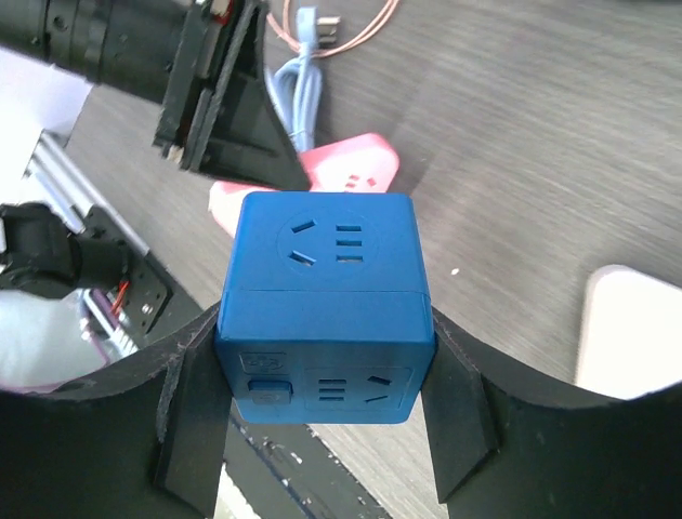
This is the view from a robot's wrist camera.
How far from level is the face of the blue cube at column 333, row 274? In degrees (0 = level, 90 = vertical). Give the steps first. Normal (right, down, forward): (0.02, -0.69, -0.73)
Up: (-0.49, -0.08, -0.87)
Result: 47 degrees
